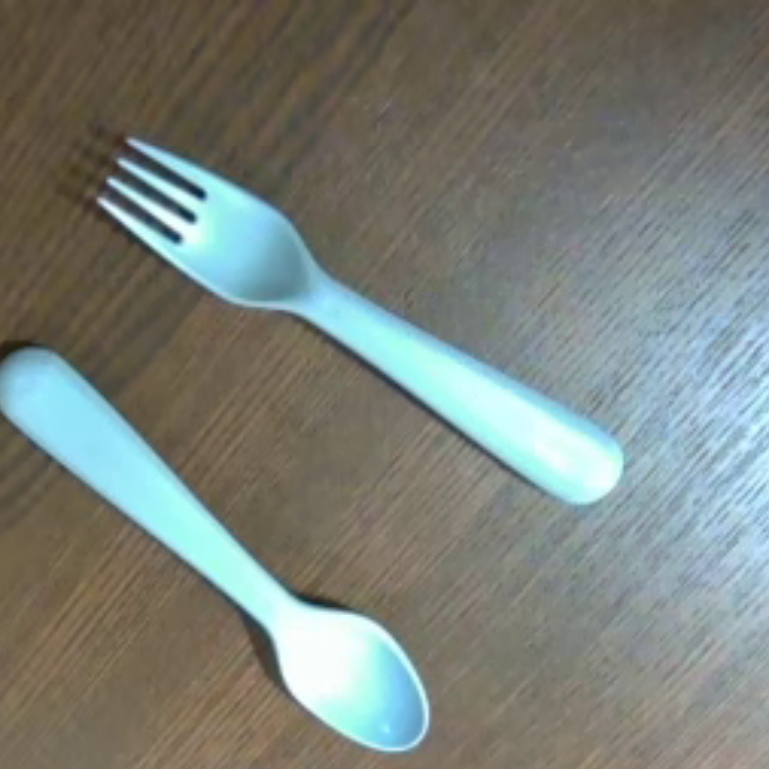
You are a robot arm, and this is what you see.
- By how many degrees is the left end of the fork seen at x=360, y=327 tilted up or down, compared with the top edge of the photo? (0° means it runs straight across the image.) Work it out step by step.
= Ends: left x=111, y=170; right x=612, y=487
Result: 32 deg up.
